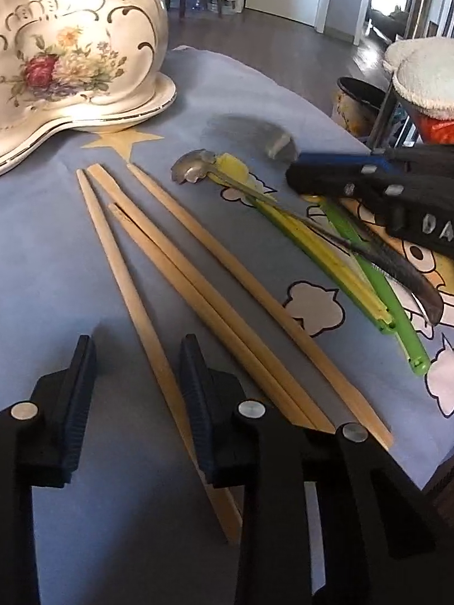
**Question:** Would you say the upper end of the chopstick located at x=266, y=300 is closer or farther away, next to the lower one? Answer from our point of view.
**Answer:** Farther away.

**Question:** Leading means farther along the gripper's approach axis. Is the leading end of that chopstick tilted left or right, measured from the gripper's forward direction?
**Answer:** Left.

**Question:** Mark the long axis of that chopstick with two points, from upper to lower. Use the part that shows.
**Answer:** x=127, y=163 and x=391, y=446

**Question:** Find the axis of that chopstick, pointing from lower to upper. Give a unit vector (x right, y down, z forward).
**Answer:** (-0.65, -0.71, 0.27)

